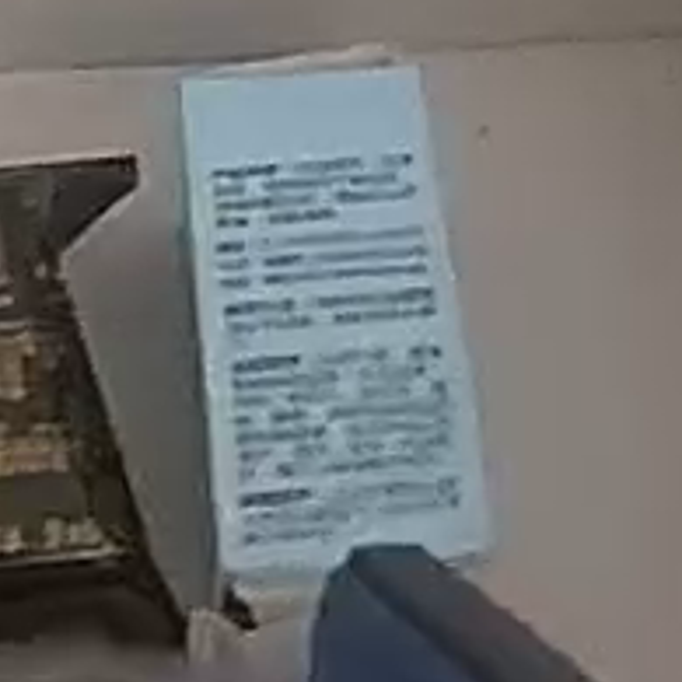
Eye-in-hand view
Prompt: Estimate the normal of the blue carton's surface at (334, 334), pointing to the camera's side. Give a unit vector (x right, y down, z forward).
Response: (0.05, -0.56, -0.83)

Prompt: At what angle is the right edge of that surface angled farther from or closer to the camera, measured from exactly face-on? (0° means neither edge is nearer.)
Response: farther from the camera by 3 degrees

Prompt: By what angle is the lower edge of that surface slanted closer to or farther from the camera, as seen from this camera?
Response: closer to the camera by 34 degrees

